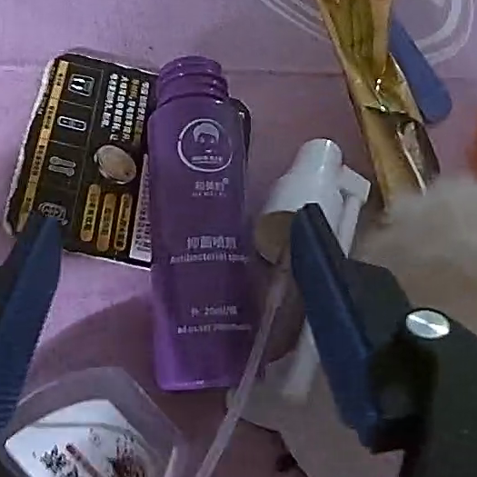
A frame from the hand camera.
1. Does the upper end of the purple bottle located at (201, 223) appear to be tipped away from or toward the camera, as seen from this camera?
Away from the camera.
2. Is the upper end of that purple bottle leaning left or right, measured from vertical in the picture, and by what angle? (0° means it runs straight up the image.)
3 deg left.
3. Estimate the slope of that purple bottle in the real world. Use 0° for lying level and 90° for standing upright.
5 deg.
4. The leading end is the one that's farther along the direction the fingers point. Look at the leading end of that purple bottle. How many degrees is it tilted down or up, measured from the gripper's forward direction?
45 deg up.
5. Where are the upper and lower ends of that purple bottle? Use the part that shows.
(191, 56) and (209, 389)
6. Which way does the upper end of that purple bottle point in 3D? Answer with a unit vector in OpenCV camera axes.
(-0.08, -0.97, 0.24)
